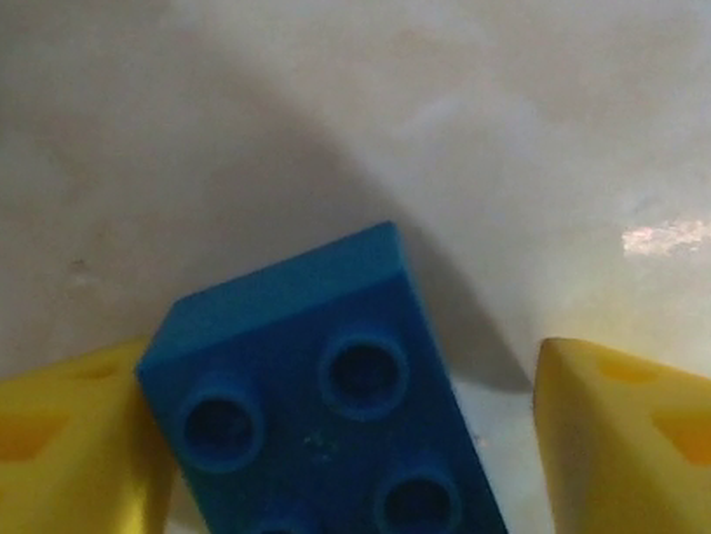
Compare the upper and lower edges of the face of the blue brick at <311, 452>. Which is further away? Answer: the lower edge
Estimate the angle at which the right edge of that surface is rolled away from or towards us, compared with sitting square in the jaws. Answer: away from us by 1 degree
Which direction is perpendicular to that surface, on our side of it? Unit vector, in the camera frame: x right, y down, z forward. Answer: [0.01, 0.32, -0.95]
